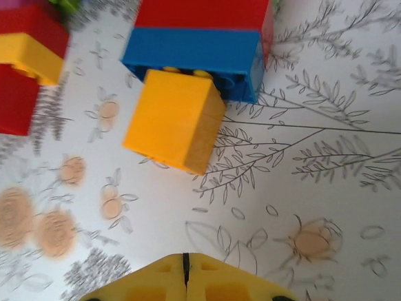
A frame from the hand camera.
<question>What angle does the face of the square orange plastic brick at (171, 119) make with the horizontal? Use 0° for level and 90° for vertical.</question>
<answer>2°.</answer>
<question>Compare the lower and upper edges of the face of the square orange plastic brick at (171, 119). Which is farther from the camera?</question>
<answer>The upper edge.</answer>
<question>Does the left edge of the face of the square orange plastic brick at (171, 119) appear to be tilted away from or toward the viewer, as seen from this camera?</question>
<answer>Away from the viewer.</answer>
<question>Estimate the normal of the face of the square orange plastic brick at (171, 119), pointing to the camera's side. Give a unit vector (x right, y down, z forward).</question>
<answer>(-0.25, -0.25, -0.94)</answer>
